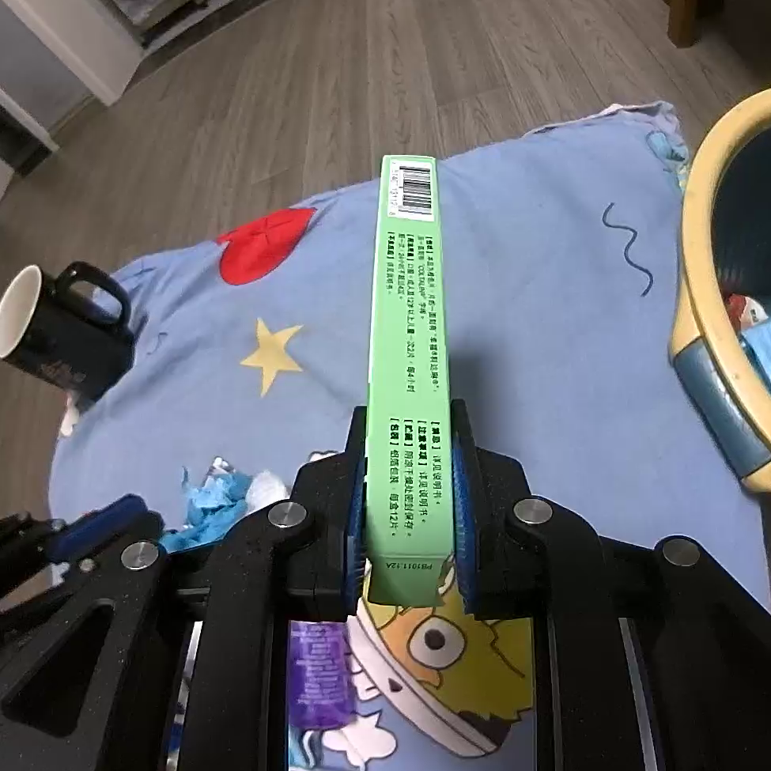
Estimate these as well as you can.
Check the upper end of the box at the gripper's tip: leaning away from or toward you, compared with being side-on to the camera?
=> Away.
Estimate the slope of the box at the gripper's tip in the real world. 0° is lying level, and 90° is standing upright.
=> 9 deg.
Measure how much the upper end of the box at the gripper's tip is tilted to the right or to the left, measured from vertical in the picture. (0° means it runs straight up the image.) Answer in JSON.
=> {"direction": "none", "degrees": 0}
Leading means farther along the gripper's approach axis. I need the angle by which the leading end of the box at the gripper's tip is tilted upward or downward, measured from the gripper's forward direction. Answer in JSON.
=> {"direction": "up", "degrees": 37}
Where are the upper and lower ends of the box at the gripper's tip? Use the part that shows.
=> (409,155) and (405,606)
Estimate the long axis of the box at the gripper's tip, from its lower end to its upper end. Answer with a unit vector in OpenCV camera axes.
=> x=0.03, y=-0.88, z=0.47
